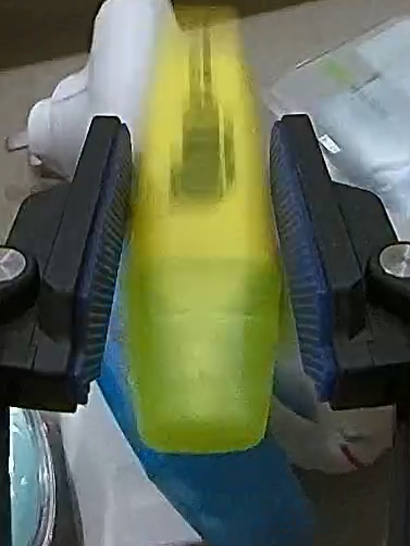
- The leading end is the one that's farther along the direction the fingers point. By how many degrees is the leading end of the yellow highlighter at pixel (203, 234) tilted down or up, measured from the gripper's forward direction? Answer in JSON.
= {"direction": "up", "degrees": 26}
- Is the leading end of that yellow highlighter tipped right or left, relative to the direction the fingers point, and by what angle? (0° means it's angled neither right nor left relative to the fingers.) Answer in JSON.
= {"direction": "right", "degrees": 1}
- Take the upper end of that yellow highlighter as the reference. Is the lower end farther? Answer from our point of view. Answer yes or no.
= No
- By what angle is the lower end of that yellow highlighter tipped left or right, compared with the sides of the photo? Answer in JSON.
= {"direction": "none", "degrees": 0}
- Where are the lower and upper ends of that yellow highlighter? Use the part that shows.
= (201, 453) and (203, 12)
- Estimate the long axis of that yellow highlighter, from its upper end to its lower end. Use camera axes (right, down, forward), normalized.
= (0.00, 0.93, -0.37)
